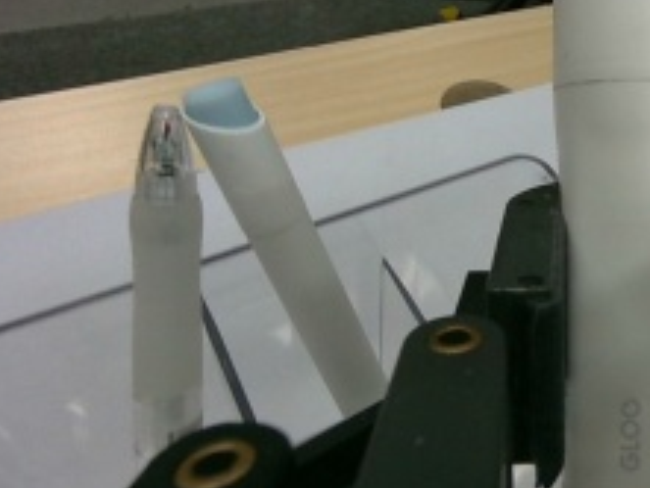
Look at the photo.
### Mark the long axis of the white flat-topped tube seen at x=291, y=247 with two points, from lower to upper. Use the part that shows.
x=371, y=402 and x=206, y=84

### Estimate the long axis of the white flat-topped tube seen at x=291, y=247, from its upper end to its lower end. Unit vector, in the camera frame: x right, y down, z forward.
(0.38, 0.81, 0.45)

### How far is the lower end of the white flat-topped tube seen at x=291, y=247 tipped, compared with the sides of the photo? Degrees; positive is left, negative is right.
-27

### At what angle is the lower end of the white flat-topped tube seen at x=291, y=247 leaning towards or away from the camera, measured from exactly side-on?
Away from the camera by 27°

